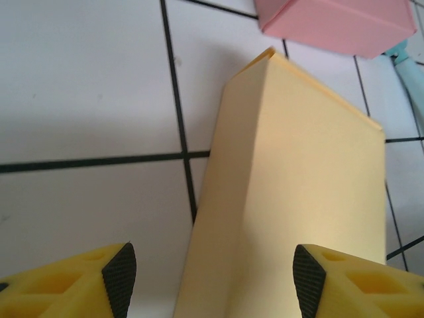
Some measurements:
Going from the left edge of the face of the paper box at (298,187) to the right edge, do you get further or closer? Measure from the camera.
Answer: further
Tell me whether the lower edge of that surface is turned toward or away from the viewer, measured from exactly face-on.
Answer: toward the viewer
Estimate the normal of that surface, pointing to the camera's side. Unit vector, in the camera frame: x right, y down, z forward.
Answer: (0.49, -0.18, -0.85)
